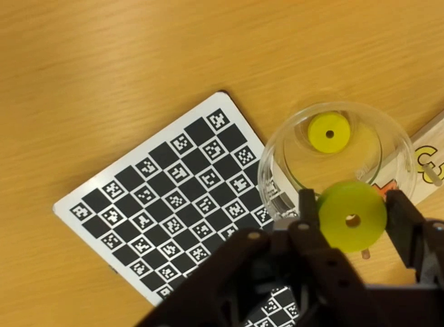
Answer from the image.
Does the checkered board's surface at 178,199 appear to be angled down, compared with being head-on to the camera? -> Yes.
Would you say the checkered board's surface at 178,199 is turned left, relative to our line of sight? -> Yes.
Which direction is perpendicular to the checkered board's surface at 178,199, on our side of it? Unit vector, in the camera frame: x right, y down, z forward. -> x=-0.14, y=0.37, z=-0.92
